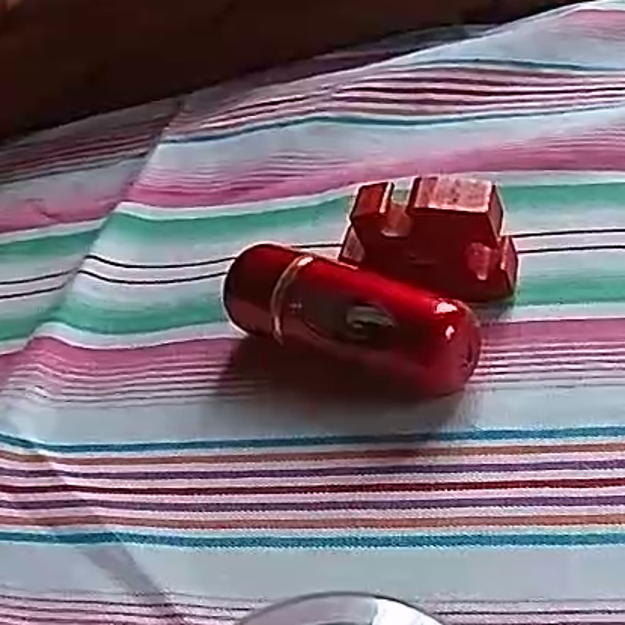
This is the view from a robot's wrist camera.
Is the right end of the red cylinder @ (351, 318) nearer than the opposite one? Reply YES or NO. YES
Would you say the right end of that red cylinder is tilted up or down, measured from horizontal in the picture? down
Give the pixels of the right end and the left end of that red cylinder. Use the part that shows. (477, 363) and (225, 276)
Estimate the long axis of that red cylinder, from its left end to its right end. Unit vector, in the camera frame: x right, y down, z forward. x=0.80, y=0.28, z=-0.53
